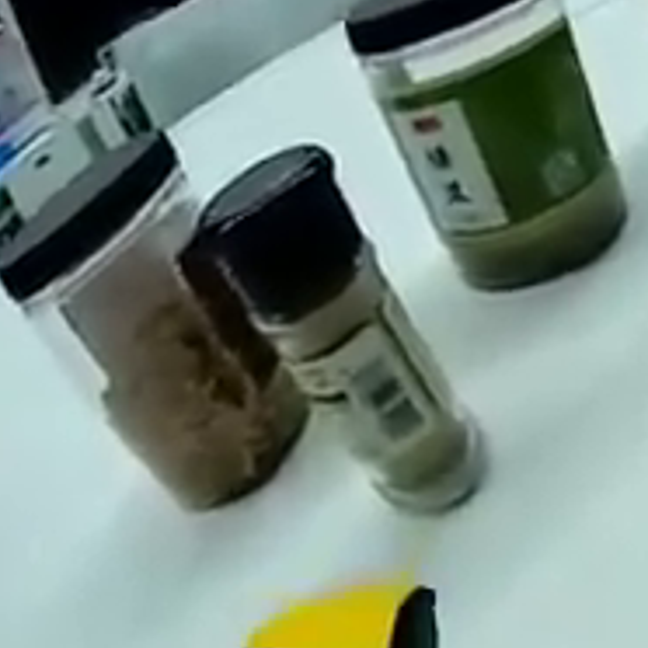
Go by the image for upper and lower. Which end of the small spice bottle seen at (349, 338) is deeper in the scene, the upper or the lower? Lower
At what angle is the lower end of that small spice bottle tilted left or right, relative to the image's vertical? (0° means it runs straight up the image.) Right by 32°
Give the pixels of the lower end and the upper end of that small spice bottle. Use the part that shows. (460, 501) and (253, 167)
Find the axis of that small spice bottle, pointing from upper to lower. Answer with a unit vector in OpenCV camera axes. (0.49, 0.76, 0.43)
